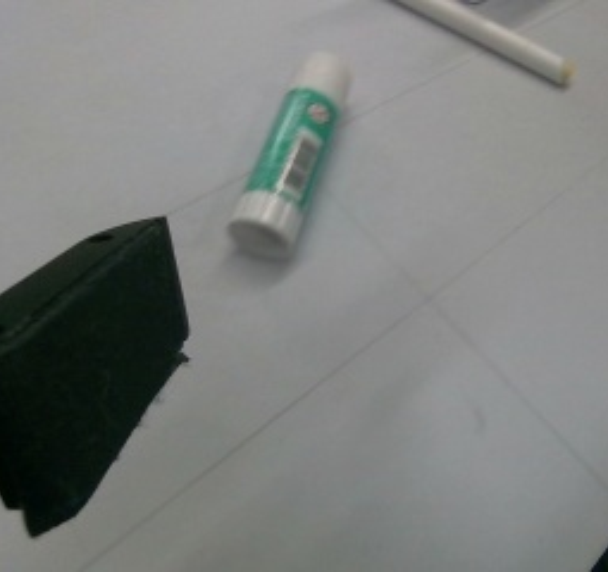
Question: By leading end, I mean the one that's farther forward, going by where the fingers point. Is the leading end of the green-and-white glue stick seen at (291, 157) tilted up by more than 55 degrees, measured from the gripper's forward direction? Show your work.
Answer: Ends: upper (332, 54); lower (253, 255)
Axis, lower to upper (right, down, forward): (0.28, -0.86, 0.42)
Fingers: (0.18, -0.30, 0.94)
Result: No.

